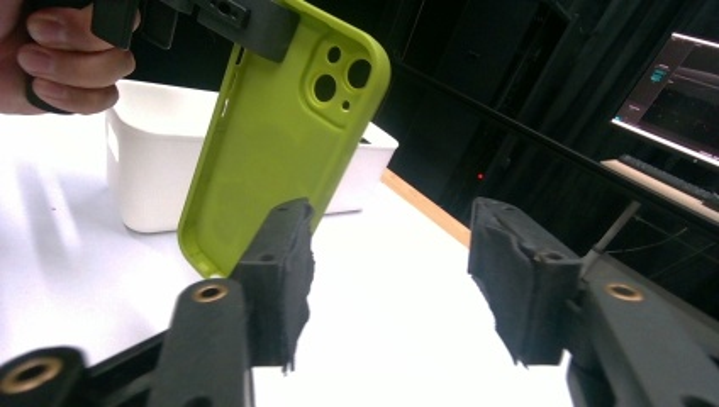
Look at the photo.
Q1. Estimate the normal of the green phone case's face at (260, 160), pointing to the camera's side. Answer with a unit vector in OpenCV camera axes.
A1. x=-0.52, y=0.13, z=-0.85

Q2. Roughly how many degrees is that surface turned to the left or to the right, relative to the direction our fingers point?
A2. Left by 32°

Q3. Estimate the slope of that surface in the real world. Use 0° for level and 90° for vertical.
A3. 85°

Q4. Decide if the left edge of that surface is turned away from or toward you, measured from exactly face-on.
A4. Away

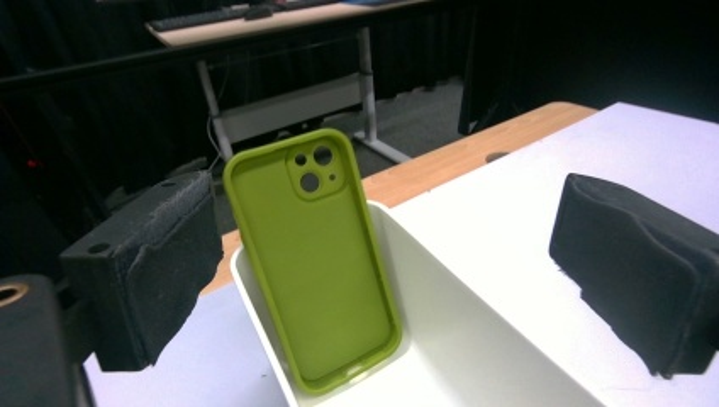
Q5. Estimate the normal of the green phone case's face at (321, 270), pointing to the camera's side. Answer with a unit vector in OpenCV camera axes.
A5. x=0.40, y=0.07, z=-0.91

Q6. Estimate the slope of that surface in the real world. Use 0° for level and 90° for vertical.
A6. 65°

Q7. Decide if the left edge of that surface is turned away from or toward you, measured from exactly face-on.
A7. Toward

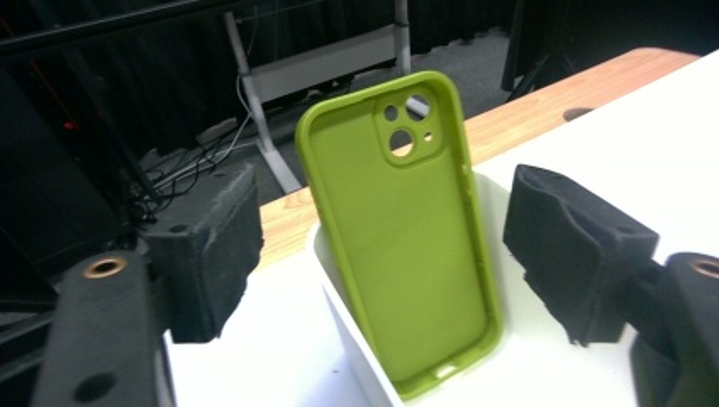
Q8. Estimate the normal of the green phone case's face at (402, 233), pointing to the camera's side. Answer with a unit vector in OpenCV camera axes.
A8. x=0.35, y=0.17, z=-0.92

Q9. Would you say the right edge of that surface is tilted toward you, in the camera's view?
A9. No

